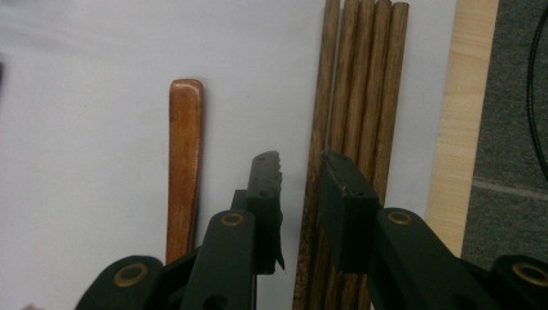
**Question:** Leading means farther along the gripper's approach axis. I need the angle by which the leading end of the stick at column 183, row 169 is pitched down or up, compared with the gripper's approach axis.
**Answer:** 69 deg up

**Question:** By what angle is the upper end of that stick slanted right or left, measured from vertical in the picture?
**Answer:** 2 deg right

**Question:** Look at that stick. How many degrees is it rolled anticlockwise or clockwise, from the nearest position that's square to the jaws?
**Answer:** 0 deg

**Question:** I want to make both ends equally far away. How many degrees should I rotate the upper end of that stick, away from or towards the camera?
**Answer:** 0 deg

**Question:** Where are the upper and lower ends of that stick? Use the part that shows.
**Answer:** column 186, row 79 and column 180, row 262

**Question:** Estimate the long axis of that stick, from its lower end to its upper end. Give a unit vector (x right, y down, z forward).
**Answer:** [0.01, -1.00, 0.06]

